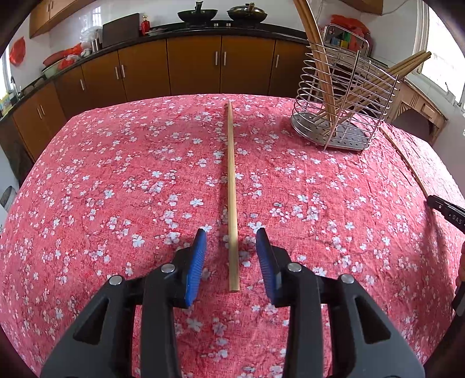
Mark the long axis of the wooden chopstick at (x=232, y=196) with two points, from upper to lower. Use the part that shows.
(x=229, y=100) and (x=234, y=291)
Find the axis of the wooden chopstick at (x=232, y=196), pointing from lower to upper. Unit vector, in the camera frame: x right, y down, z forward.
[-0.02, -0.78, 0.63]
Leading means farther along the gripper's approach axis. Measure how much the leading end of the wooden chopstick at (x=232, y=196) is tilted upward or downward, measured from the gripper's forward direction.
36° up
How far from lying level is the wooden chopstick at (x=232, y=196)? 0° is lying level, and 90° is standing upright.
0°
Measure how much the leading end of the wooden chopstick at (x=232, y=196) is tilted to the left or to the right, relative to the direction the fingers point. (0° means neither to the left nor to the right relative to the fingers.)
1° left
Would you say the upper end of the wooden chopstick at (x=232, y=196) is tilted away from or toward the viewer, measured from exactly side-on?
away
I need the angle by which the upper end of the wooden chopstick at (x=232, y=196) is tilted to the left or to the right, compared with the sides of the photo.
1° left
